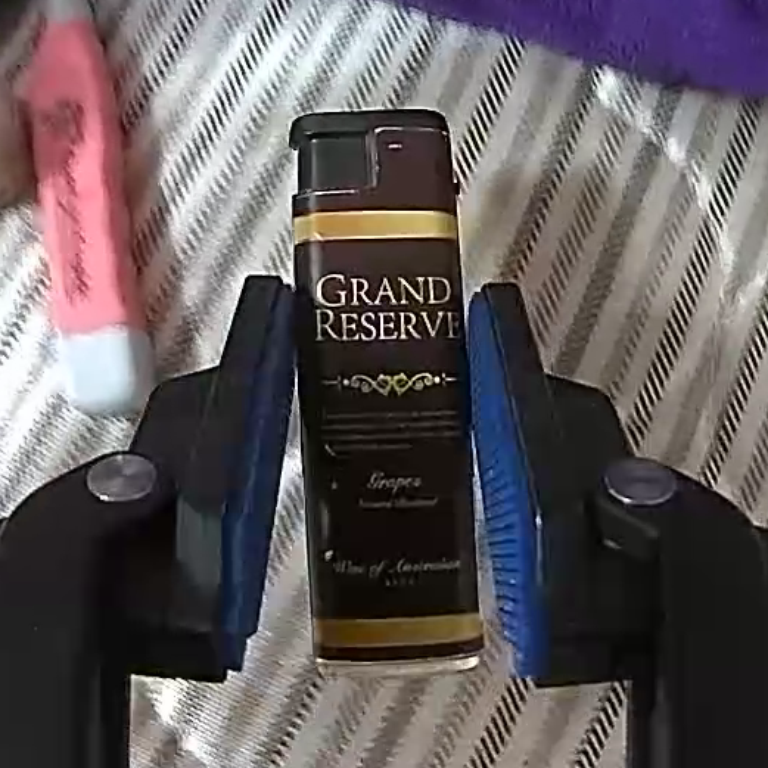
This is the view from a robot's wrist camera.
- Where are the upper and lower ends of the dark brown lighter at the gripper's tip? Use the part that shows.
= column 379, row 109 and column 394, row 670
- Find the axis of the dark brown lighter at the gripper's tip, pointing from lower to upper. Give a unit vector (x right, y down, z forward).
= (-0.03, -1.00, 0.08)
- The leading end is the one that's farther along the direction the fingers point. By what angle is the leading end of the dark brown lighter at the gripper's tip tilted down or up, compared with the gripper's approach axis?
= Up by 51 degrees
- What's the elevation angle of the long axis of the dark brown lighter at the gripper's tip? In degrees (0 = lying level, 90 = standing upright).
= 1 degree
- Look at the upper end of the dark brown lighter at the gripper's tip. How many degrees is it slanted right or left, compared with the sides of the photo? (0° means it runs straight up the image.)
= Left by 2 degrees
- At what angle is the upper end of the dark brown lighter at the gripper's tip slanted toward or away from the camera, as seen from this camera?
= Away by 5 degrees
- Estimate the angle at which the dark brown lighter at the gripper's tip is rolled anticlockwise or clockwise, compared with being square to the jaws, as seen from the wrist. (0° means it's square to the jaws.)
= Anticlockwise by 2 degrees
